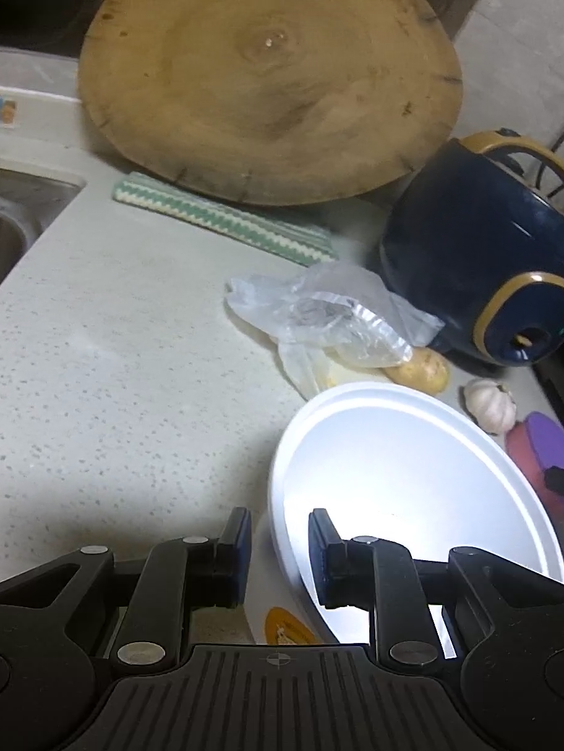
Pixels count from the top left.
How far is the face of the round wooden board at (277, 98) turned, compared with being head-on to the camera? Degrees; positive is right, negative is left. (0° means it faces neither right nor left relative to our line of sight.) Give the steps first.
Normal (right, down, forward): [0.04, 0.41, -0.91]
Result: 2
